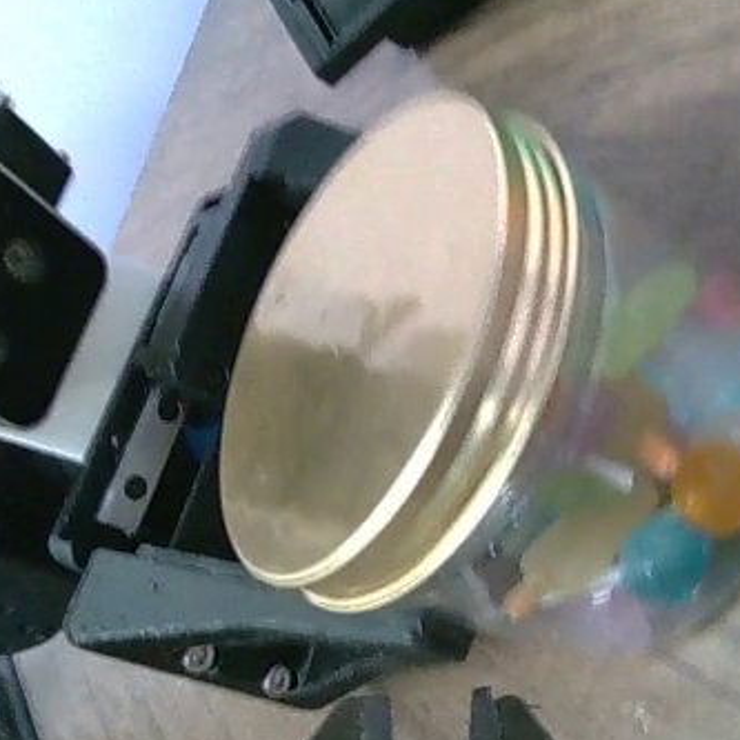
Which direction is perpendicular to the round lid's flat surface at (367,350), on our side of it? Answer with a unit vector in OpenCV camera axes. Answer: x=-0.82, y=-0.32, z=-0.48
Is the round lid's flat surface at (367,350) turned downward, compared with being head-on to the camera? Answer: no
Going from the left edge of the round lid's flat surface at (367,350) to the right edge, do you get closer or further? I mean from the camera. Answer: closer
